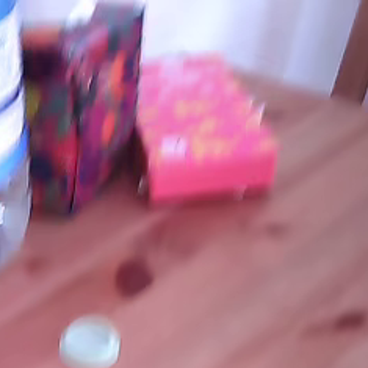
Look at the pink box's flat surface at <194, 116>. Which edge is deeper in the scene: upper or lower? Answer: upper
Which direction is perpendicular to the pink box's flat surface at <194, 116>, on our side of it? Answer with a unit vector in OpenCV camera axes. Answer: (0.05, -0.86, -0.51)
